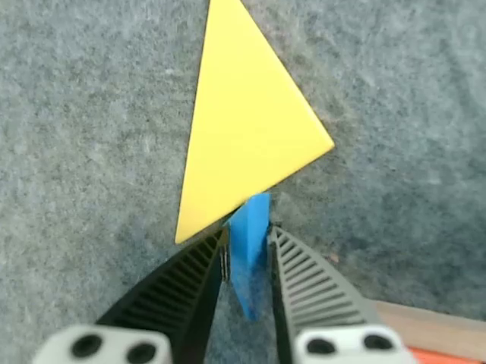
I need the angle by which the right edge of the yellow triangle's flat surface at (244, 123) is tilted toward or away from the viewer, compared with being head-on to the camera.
16 degrees toward
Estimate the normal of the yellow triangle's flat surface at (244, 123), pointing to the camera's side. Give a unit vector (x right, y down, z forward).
(-0.29, 0.19, -0.94)
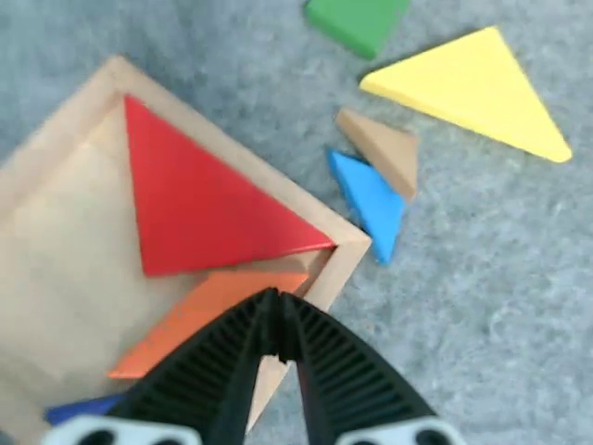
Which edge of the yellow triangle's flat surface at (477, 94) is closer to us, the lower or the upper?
lower
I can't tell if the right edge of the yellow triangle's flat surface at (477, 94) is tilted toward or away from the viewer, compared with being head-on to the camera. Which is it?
away
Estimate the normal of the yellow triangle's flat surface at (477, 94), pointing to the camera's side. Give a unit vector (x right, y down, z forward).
(0.11, -0.20, -0.97)
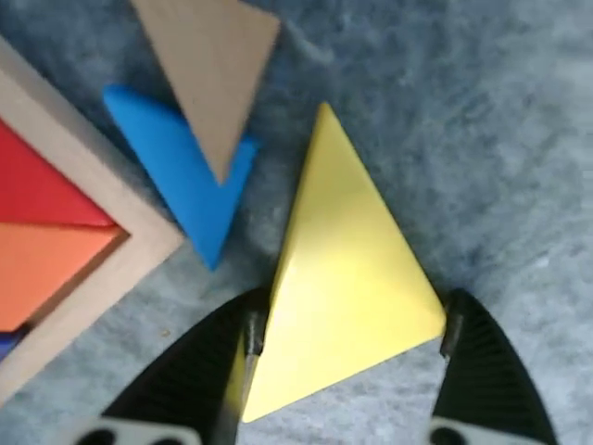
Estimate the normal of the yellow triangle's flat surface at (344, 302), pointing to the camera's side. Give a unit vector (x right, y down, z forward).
(0.00, 0.45, -0.90)
